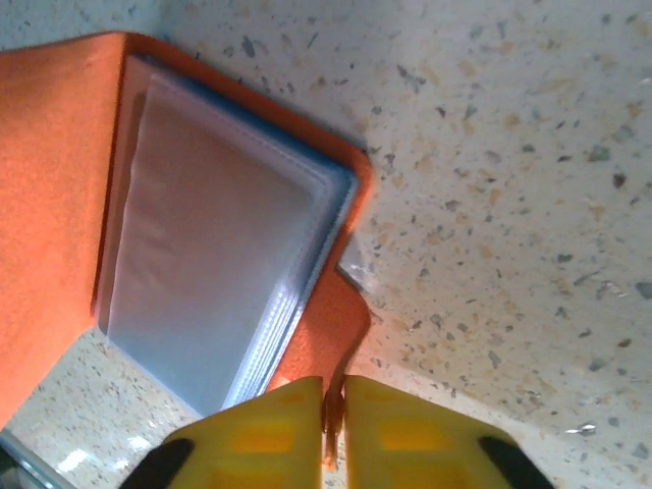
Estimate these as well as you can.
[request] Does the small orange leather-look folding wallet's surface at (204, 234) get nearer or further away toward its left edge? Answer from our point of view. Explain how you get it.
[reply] Normal (right, down, forward): x=-0.44, y=0.27, z=-0.85
Result: Further away
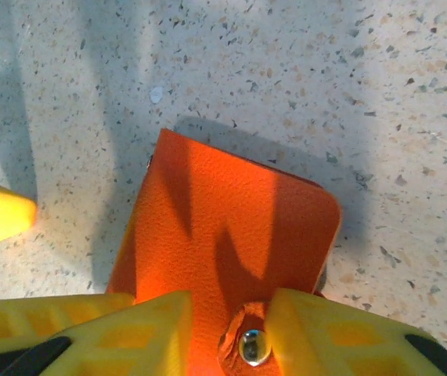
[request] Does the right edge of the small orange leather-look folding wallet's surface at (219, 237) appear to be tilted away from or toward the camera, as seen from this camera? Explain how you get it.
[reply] Normal (right, down, forward): x=-0.42, y=-0.08, z=-0.90
Result: Toward the camera
